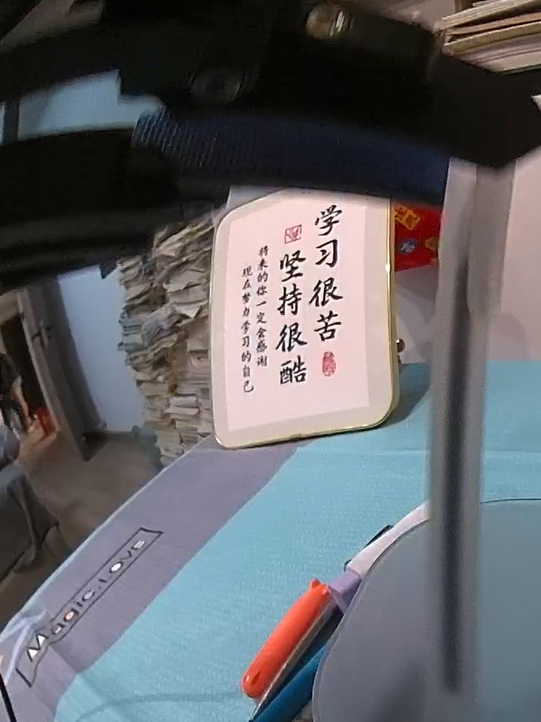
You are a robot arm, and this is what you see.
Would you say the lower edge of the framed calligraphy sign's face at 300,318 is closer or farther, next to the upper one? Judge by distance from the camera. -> closer
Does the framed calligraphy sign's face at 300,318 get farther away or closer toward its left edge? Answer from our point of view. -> farther away
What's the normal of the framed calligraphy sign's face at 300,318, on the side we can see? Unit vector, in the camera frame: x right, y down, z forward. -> (-0.59, -0.10, -0.80)
